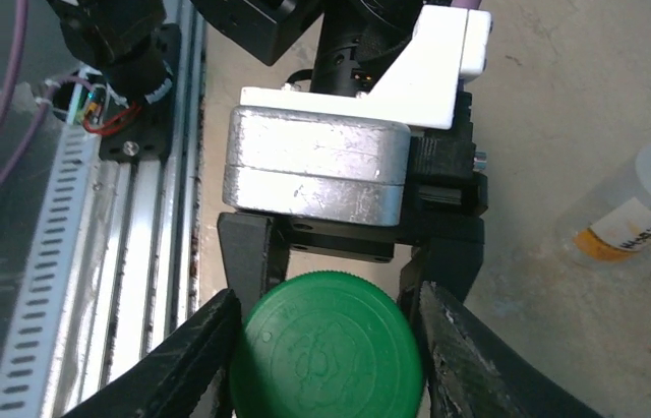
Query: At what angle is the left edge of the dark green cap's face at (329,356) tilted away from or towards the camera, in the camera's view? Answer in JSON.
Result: {"direction": "away", "degrees": 1}
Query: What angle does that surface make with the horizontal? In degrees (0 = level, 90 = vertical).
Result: 5°.
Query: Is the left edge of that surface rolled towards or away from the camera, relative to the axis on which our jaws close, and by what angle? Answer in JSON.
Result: {"direction": "none", "degrees": 0}
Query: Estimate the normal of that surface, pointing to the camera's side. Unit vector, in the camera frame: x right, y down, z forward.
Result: x=-0.03, y=-0.35, z=-0.94
